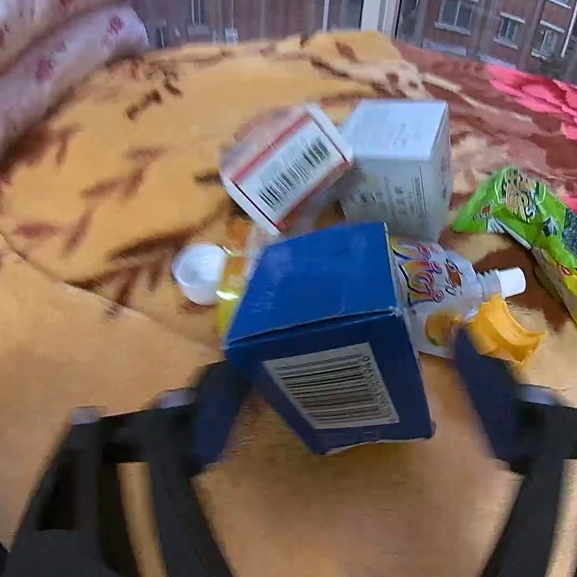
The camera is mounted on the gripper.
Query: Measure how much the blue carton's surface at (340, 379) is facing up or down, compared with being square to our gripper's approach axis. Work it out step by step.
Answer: Normal (right, down, forward): x=-0.19, y=0.55, z=-0.81
Fingers: x=0.20, y=-0.37, z=0.91
Result: Down by 12°.
